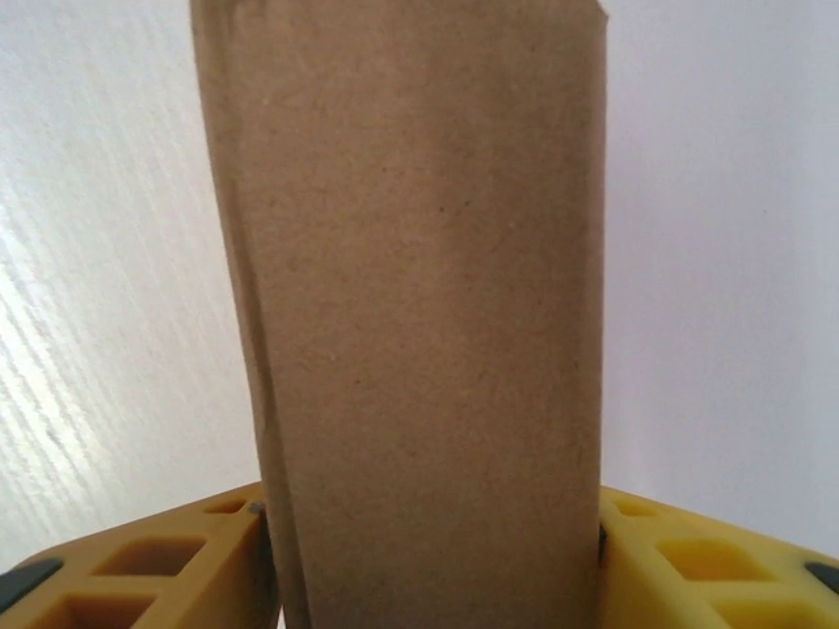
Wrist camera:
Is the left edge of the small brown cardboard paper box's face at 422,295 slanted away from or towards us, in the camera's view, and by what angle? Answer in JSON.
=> {"direction": "towards", "degrees": 4}
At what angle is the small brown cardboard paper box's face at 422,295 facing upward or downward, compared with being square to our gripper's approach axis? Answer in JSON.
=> {"direction": "up", "degrees": 14}
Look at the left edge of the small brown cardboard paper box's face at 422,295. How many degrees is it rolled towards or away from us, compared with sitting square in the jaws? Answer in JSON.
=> {"direction": "towards", "degrees": 4}
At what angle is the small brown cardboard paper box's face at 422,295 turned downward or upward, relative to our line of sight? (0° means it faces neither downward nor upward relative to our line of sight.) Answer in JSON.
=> {"direction": "down", "degrees": 10}
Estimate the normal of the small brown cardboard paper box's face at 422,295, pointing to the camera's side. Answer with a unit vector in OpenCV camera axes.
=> (0.07, 0.21, -0.97)
